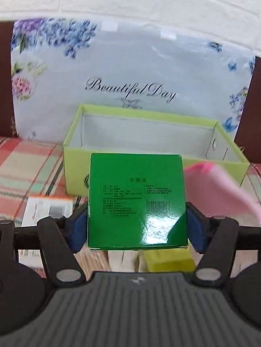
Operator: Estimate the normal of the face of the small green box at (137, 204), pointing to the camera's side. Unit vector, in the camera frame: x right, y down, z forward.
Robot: x=0.02, y=-0.35, z=-0.94
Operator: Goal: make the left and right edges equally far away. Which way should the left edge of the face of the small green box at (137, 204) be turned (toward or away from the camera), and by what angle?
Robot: turn it 3 degrees away from the camera
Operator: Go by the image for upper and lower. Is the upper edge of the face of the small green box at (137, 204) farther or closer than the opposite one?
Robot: farther
